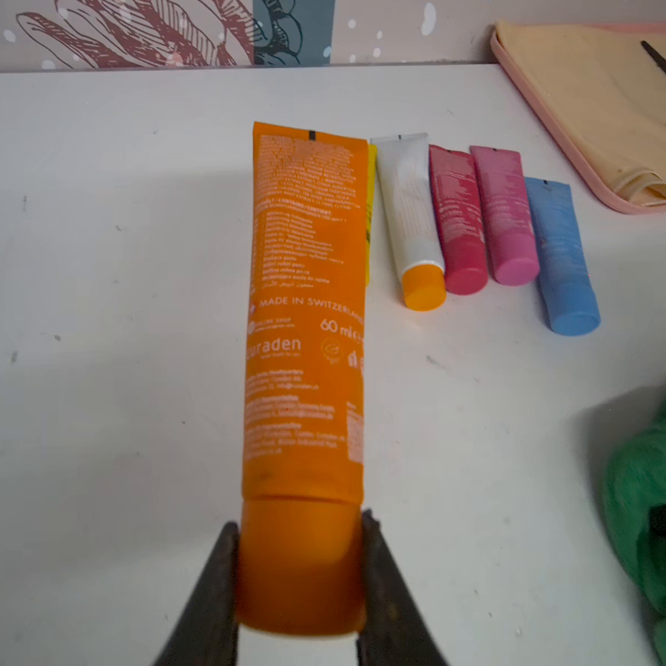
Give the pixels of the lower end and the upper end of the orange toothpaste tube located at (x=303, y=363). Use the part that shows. (x=293, y=636) and (x=312, y=122)
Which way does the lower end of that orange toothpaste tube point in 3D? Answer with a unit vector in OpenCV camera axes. [-0.01, 0.94, -0.34]
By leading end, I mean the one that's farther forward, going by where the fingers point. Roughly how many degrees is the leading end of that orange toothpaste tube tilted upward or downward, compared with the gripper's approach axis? 42 degrees up.
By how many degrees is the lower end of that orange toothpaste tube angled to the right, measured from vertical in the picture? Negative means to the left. -2
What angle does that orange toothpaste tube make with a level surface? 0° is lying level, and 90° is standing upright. 7 degrees.
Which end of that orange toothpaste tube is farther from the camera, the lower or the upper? Upper.
